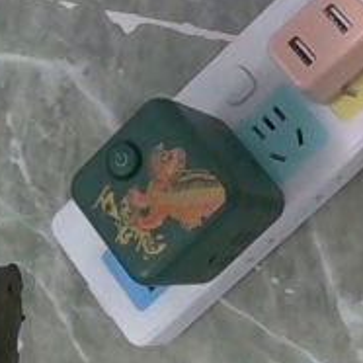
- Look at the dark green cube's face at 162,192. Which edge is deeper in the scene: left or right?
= The left edge
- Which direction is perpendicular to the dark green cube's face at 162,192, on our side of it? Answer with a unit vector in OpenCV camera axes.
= (-0.43, -0.10, -0.90)
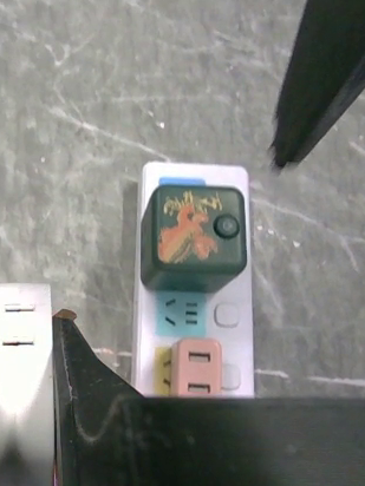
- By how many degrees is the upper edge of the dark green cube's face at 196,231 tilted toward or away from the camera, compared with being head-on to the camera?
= 20 degrees away from the camera
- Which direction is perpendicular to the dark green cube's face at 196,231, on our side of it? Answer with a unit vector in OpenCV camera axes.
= (0.20, -0.31, -0.93)
